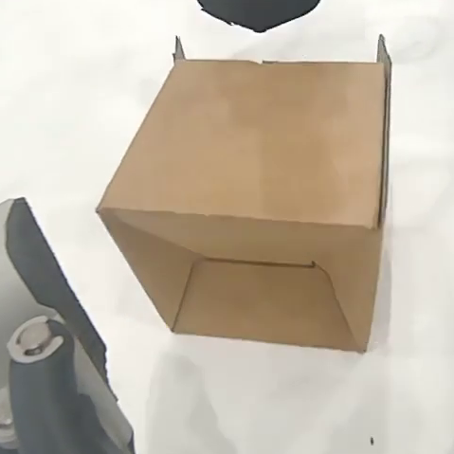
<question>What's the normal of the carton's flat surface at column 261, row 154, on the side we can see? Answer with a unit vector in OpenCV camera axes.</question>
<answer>x=-0.20, y=-0.62, z=-0.76</answer>
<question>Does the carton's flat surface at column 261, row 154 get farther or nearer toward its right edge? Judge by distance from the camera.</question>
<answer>nearer</answer>
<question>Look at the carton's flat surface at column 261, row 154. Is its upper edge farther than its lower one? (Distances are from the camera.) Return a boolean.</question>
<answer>true</answer>
